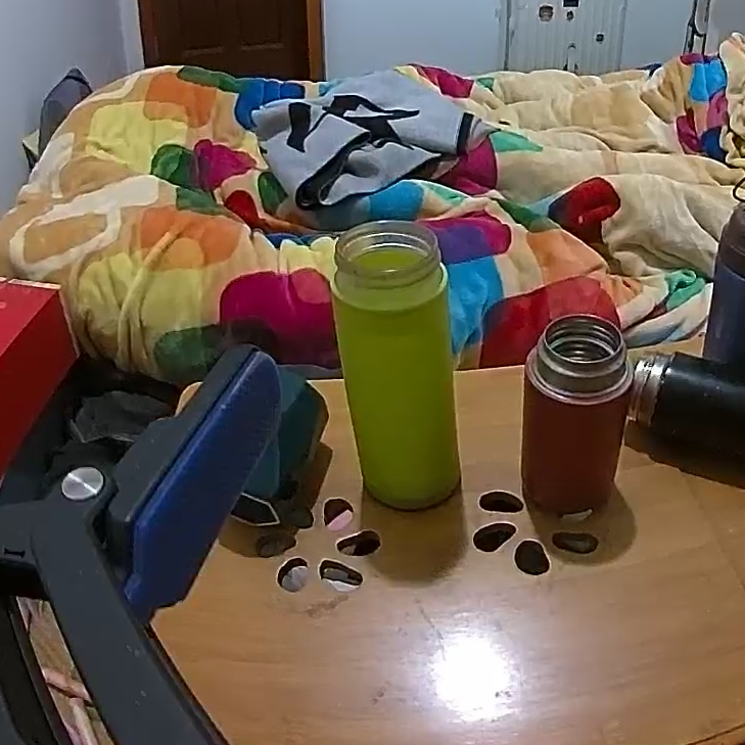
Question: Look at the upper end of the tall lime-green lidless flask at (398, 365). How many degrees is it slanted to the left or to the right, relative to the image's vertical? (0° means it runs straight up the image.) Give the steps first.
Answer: Ends: upper (388, 221); lower (414, 508)
Result: 5 deg to the left.

